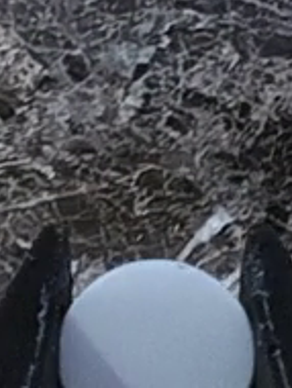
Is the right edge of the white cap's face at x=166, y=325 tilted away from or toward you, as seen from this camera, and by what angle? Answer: Toward by 5 deg.
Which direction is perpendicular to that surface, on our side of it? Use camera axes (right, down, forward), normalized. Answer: (-0.11, -0.21, -0.97)
